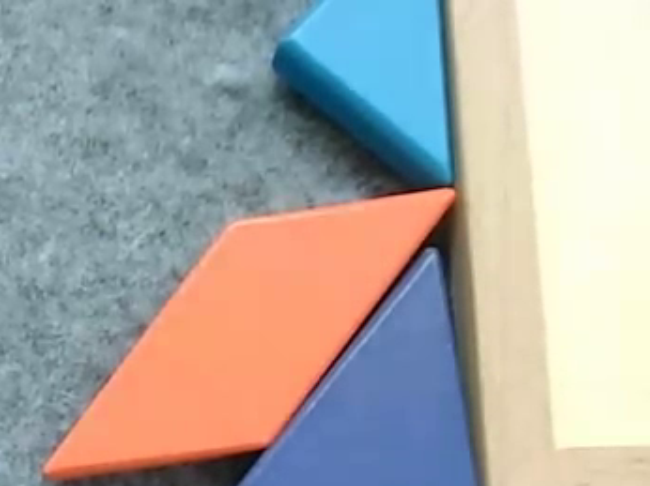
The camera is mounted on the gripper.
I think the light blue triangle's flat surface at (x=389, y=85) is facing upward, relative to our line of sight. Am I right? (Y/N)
Y
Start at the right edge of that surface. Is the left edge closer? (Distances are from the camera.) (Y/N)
Y
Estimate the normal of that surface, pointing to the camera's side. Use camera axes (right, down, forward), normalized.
x=0.22, y=-0.31, z=-0.93
